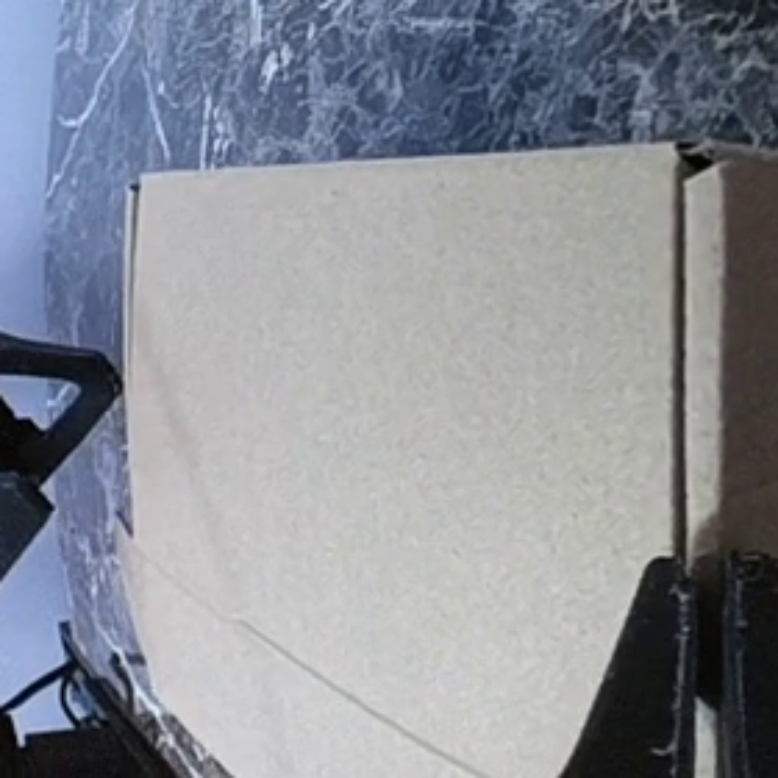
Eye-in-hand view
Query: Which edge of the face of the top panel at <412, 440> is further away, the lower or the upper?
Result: The lower edge.
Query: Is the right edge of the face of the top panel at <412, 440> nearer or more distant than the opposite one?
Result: Nearer.
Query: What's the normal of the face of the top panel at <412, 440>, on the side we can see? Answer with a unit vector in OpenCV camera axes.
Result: x=-0.84, y=0.08, z=-0.54
